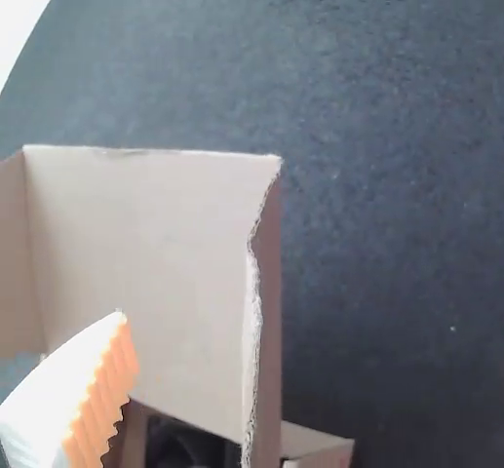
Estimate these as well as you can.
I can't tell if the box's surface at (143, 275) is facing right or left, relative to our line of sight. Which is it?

Left

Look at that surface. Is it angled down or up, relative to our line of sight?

Down

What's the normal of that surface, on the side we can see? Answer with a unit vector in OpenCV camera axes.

[-0.47, 0.10, -0.88]

